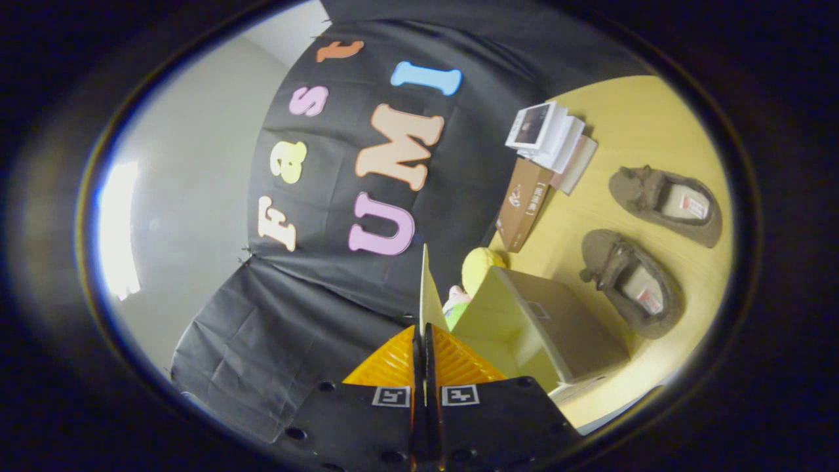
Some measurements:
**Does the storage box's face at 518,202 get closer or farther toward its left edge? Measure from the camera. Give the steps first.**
Normal (right, down, forward): (-0.99, -0.16, 0.00)
Result: farther

